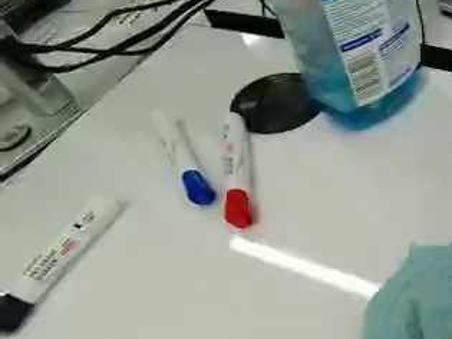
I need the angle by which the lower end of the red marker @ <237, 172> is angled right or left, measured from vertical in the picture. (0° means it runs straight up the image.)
right by 2 deg

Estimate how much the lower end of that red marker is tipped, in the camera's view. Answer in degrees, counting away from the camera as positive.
-49

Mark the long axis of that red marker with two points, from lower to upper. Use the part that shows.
<239, 227> and <235, 112>

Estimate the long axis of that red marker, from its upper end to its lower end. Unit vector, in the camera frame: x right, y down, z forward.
(-0.05, 0.66, -0.75)

